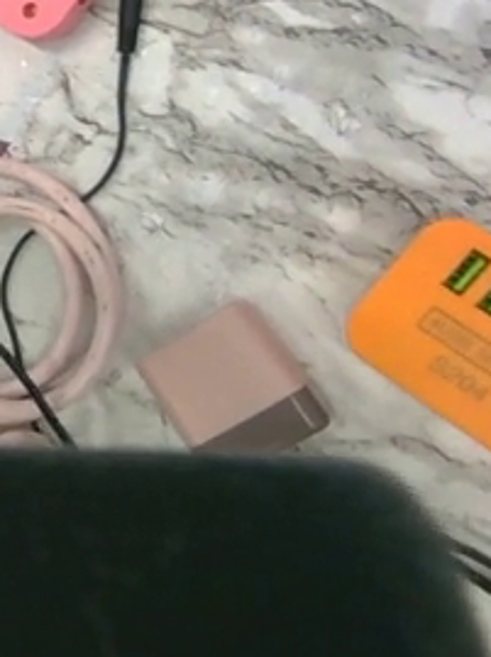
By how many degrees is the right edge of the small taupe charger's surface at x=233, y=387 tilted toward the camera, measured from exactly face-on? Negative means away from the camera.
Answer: 10
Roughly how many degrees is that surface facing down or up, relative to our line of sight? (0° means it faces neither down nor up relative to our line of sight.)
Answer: down by 5°
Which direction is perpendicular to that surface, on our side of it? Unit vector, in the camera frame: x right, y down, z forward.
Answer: [-0.15, 0.03, -0.99]
